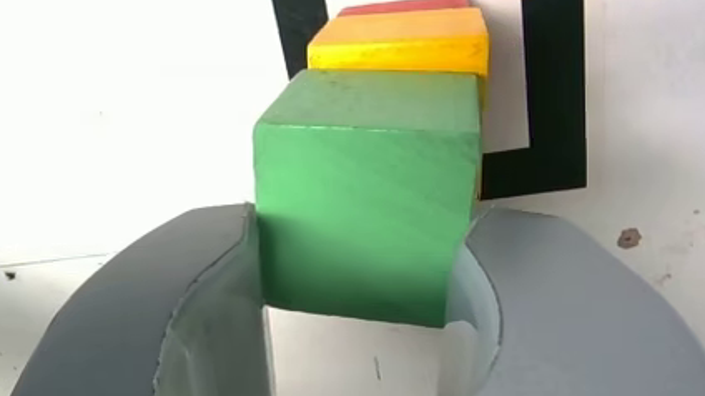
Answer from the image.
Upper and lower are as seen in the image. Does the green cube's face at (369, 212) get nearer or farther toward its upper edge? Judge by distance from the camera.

Nearer

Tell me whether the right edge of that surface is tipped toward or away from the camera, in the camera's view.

Toward

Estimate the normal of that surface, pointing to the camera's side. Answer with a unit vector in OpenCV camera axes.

(-0.17, 0.25, -0.95)

